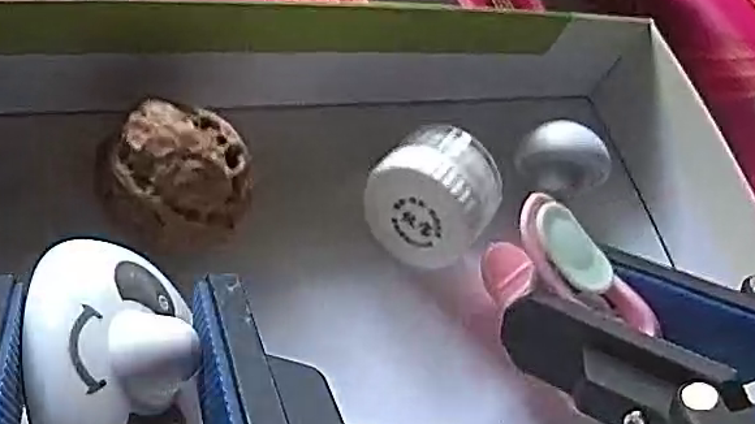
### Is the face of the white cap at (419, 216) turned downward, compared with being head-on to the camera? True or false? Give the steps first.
Normal (right, down, forward): [-0.44, 0.57, -0.69]
Result: true

